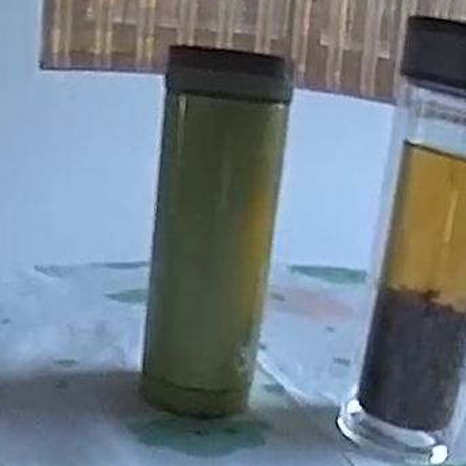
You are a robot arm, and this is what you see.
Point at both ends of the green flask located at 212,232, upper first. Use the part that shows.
237,50 and 185,417
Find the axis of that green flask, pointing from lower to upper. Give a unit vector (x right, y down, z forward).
[0.15, -0.97, -0.19]
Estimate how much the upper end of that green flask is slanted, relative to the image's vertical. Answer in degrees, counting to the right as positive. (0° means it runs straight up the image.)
8
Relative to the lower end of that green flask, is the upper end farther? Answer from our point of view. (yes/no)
No
